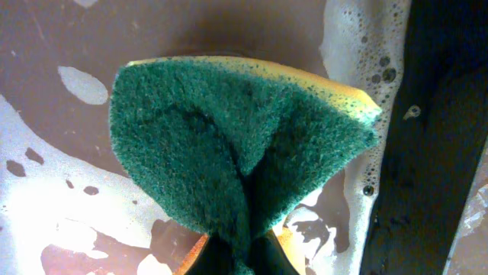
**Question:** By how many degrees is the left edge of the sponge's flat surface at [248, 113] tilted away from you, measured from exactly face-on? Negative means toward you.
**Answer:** 6

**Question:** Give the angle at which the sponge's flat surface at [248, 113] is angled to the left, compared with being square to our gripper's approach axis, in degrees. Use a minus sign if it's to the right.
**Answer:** 7

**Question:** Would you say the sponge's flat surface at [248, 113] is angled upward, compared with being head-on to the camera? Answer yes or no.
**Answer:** no

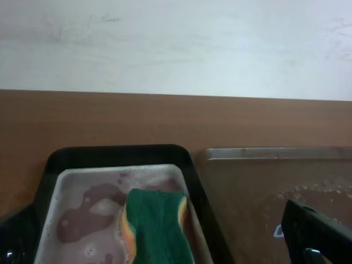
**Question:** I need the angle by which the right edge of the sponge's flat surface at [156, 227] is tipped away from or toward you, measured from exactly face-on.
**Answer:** 4° away from me

